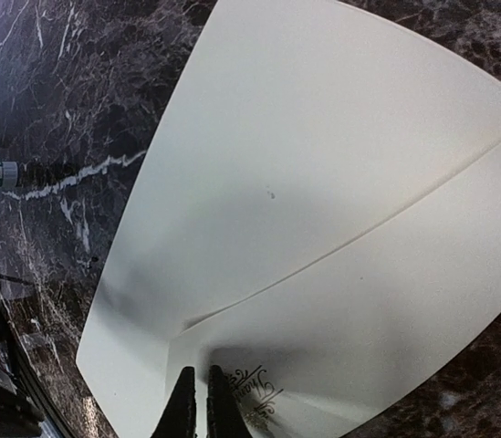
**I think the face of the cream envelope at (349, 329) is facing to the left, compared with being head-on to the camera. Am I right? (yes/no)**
yes

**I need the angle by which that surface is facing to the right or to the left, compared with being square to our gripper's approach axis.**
left by 43°

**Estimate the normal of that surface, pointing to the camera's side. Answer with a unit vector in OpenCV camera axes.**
x=-0.54, y=0.06, z=-0.84

